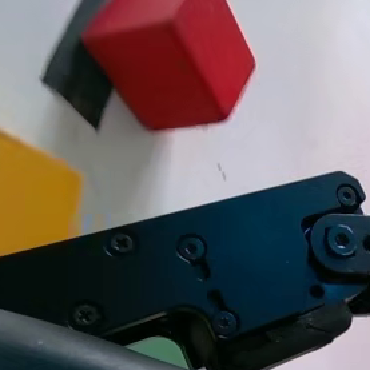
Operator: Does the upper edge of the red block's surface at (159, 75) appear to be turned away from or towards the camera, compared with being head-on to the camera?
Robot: towards
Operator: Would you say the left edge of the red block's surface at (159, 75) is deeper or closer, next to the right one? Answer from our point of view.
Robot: deeper
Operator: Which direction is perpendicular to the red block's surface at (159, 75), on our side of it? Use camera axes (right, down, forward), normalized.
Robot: [-0.42, 0.67, -0.61]
